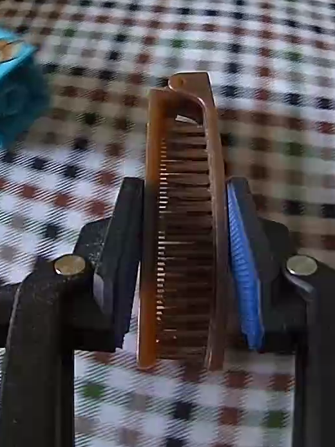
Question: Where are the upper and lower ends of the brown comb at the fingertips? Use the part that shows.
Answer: column 183, row 72 and column 185, row 369

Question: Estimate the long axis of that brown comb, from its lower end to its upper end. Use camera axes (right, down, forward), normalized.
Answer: [0.01, -0.95, 0.31]

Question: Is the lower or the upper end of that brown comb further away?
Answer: the upper end

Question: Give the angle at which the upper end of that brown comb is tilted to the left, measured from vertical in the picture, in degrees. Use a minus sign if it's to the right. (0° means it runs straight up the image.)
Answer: 0

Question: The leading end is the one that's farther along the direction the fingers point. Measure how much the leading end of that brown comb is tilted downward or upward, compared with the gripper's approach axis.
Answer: upward by 38°

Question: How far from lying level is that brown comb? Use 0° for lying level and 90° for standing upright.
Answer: 3°

